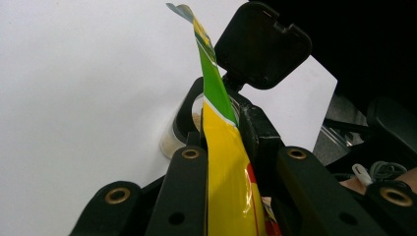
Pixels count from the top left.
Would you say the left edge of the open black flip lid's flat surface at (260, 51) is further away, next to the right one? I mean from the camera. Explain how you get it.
Normal (right, down, forward): [-0.32, 0.73, -0.61]
Result: Yes
